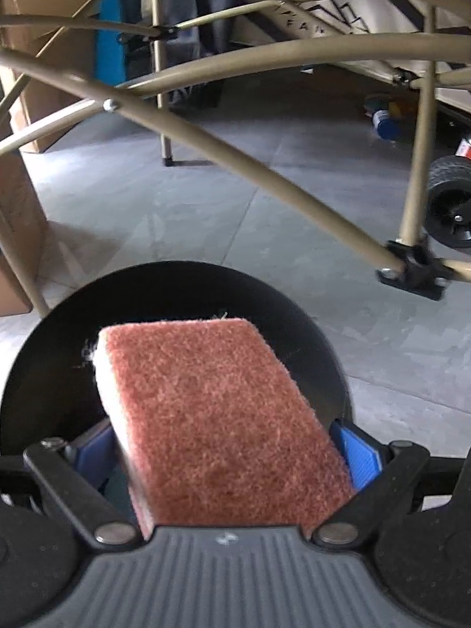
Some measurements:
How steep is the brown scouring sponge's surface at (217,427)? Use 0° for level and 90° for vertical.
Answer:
22 degrees.
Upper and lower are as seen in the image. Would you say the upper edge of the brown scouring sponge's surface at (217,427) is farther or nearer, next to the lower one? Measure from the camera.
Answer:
Farther.
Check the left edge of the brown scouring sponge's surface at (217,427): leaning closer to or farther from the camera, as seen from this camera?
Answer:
Closer to the camera.
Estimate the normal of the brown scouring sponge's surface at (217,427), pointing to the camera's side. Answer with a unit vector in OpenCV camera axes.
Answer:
(0.24, -0.75, -0.61)
